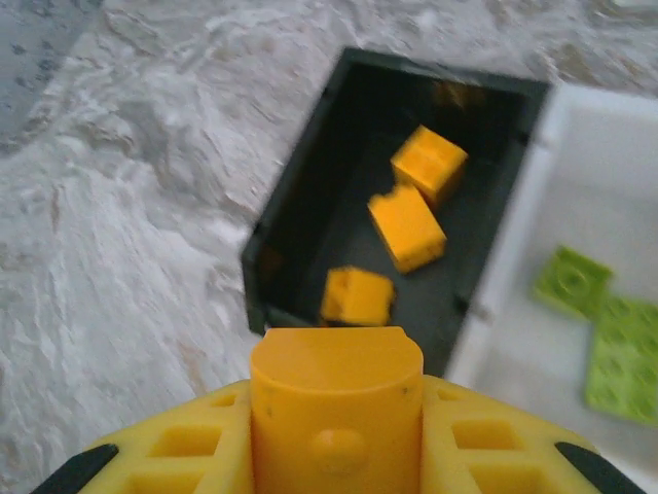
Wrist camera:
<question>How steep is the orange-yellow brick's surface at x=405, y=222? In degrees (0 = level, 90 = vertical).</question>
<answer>0 deg</answer>
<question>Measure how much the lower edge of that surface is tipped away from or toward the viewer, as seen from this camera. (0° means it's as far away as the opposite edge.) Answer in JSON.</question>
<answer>{"direction": "toward", "degrees": 21}</answer>
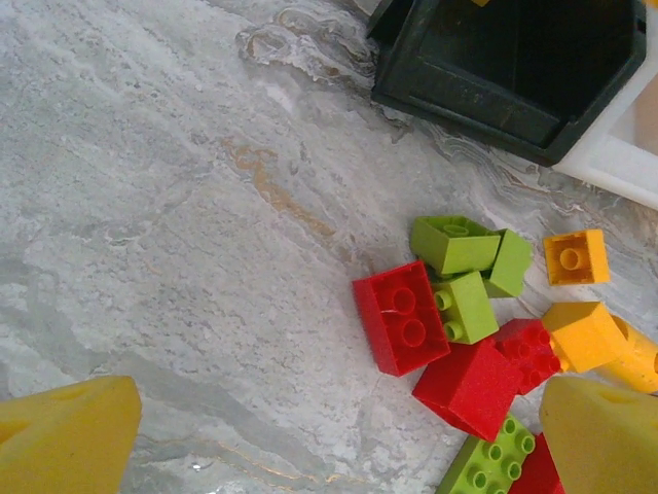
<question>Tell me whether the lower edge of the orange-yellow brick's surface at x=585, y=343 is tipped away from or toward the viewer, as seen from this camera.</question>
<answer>Away</answer>
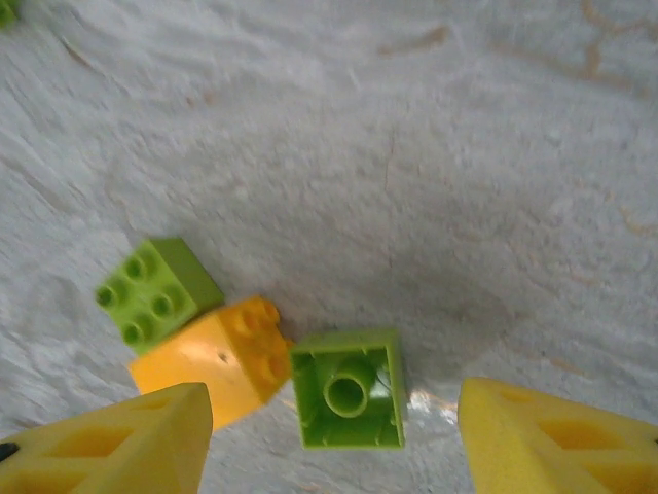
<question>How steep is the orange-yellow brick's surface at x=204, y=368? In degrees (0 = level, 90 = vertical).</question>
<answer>2 deg</answer>
